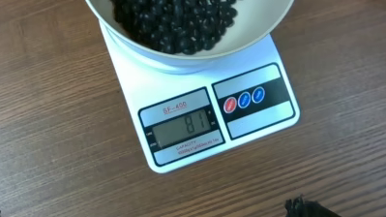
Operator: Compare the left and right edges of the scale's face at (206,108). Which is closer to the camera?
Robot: Left.
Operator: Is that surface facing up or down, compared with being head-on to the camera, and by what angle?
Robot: Up by 3°.
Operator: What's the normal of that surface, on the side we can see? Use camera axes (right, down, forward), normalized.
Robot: [0.19, -0.05, -0.98]
